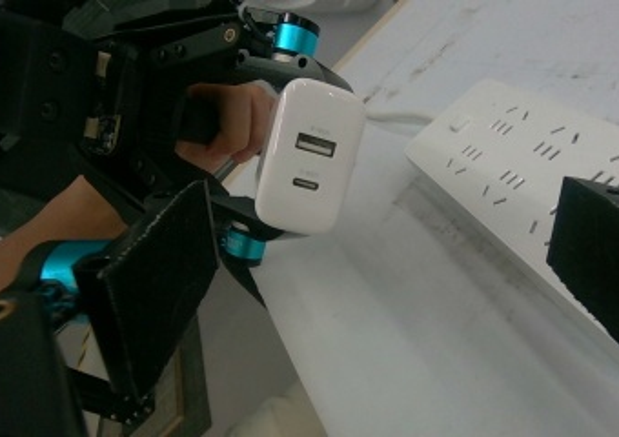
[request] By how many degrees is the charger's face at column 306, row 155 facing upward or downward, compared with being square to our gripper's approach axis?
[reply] 6 degrees upward
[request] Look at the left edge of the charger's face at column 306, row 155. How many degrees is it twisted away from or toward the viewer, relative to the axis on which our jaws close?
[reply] 7 degrees toward the viewer
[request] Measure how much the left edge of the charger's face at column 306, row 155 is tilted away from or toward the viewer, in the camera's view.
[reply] 1 degree toward the viewer
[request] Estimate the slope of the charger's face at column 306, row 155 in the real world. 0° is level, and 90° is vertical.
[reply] 68 degrees
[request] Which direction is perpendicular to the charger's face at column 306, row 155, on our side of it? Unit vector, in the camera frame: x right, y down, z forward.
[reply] x=0.03, y=0.20, z=-0.98
